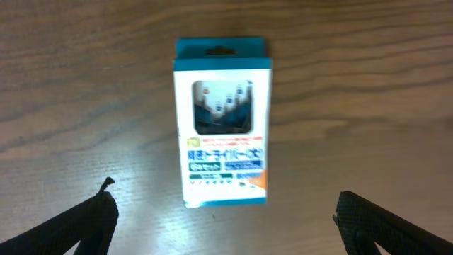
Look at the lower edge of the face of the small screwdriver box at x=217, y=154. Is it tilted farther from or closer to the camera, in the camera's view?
Farther.
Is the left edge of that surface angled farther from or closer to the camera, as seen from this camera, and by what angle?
Closer by 1 degree.
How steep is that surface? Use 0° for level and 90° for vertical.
1 degree.
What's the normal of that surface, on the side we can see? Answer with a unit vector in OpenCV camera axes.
x=0.06, y=0.25, z=-0.97
